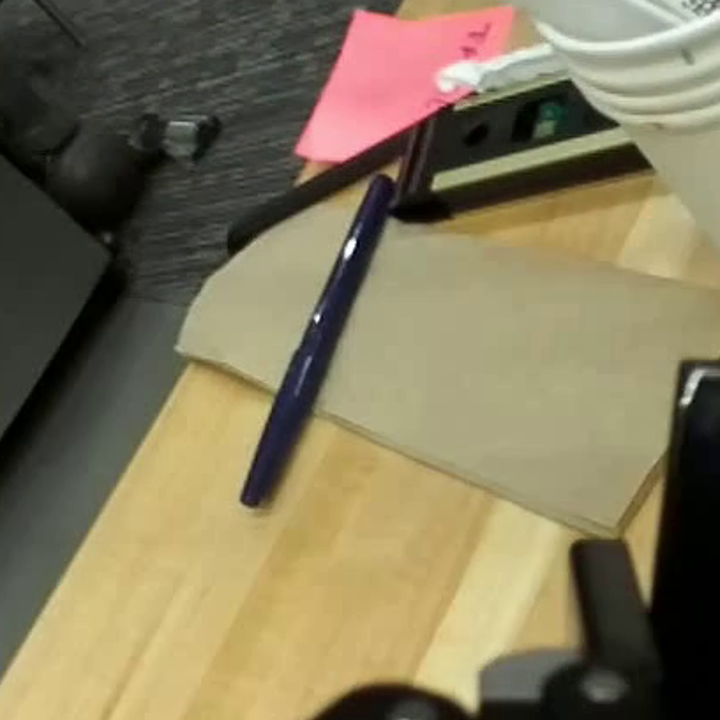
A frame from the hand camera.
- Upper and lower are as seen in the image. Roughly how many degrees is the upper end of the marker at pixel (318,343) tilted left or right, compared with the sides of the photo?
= right by 23°
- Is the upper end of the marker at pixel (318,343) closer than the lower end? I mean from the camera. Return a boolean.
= false
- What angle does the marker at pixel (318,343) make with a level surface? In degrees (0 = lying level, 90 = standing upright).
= 2°
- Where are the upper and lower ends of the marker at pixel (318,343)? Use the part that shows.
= (387,177) and (250,507)
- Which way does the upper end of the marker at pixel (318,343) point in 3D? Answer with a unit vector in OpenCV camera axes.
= x=0.35, y=-0.86, z=0.38
